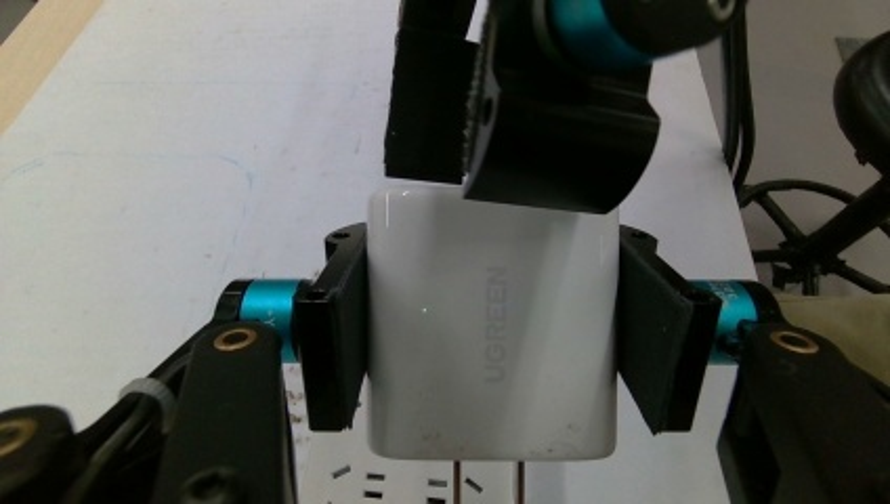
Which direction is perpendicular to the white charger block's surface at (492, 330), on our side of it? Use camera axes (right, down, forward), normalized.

(0.02, 0.01, -1.00)

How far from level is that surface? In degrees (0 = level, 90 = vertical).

30 degrees

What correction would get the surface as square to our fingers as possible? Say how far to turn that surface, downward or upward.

turn it 17 degrees downward

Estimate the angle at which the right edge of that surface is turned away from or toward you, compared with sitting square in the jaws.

1 degree away from me

